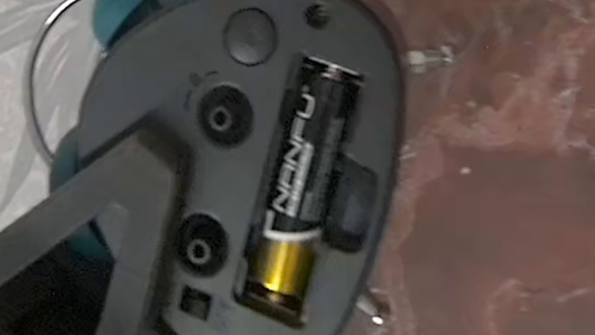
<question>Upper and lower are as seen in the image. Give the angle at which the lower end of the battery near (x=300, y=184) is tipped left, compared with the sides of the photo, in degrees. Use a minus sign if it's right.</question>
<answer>14</answer>
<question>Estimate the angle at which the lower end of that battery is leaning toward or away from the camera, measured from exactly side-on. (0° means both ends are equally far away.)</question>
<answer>16° away</answer>
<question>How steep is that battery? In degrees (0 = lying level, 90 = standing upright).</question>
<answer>14°</answer>
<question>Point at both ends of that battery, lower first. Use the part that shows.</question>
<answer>(x=267, y=315) and (x=329, y=63)</answer>
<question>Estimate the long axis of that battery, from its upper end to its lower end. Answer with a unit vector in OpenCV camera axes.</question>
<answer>[-0.26, 0.93, 0.25]</answer>
